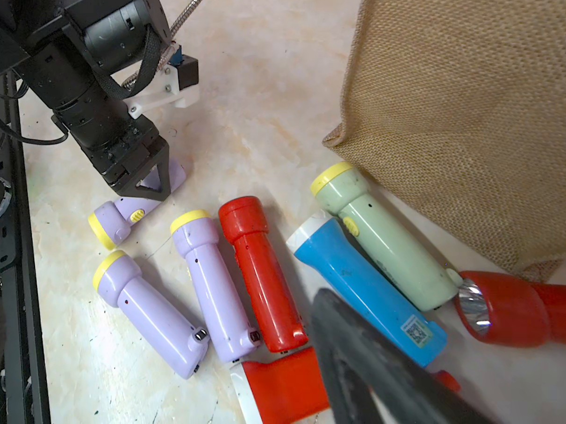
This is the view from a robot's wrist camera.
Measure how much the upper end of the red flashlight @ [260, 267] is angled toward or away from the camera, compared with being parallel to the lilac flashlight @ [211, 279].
0°.
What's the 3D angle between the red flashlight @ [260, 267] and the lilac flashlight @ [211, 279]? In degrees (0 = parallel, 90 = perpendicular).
6°.
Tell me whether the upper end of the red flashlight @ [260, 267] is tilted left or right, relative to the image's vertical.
Left.
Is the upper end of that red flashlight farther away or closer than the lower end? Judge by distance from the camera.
Farther away.
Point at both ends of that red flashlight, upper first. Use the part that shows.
[237, 198] and [288, 350]
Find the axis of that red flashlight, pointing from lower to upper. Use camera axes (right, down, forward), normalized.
[-0.35, -0.90, 0.26]
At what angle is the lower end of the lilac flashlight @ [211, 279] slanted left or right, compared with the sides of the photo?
19° right.
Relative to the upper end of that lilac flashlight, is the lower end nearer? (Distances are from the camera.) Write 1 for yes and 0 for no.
1
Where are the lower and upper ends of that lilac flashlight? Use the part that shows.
[239, 358] and [188, 212]
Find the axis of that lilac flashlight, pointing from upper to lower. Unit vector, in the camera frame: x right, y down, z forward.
[0.44, 0.86, -0.26]
